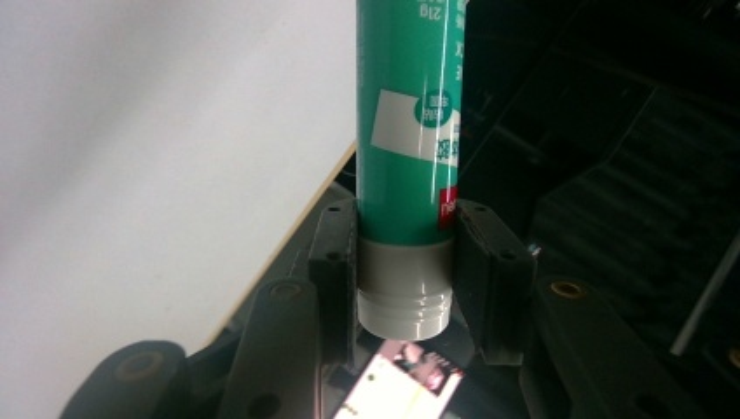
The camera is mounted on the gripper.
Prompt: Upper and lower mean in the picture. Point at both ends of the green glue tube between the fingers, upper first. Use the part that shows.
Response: [412, 0] and [403, 339]

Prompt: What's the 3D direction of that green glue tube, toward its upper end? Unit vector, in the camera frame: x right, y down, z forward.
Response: x=0.00, y=-0.96, z=-0.27

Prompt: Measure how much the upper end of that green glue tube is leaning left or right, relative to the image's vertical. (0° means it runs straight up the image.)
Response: 2° right

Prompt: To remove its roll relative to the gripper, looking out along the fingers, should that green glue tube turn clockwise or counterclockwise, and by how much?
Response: 0°

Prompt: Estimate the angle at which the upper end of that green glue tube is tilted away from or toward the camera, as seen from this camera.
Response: 13° toward

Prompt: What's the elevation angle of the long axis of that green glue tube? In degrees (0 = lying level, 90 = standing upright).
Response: 30°

